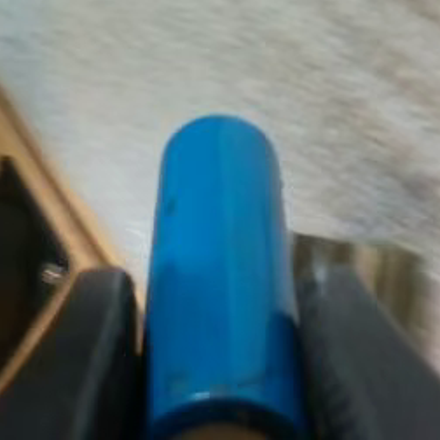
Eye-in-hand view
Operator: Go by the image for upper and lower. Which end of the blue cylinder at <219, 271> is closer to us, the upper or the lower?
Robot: the lower end
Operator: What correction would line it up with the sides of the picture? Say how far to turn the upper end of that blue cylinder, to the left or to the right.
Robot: turn it to the right by 1 degree
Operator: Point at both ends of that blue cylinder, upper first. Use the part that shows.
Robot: <216, 116> and <222, 439>
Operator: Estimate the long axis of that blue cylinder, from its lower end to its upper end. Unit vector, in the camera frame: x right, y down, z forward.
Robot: (-0.01, -0.50, 0.87)
